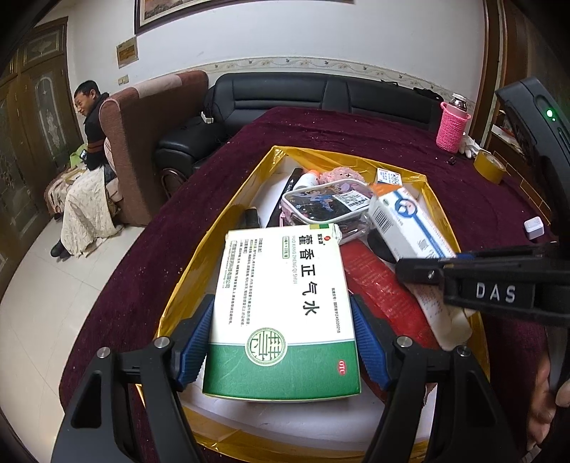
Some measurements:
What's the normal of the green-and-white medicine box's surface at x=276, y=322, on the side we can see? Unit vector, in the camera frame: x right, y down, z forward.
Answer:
x=-0.09, y=-0.68, z=-0.73
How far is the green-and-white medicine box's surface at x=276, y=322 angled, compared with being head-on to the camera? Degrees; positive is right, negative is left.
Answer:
-8
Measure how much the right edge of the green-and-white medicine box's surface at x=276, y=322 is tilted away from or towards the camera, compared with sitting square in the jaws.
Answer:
6° towards the camera
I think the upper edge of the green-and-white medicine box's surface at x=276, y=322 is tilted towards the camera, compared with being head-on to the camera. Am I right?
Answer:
no
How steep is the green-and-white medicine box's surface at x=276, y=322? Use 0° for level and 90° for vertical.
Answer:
7°
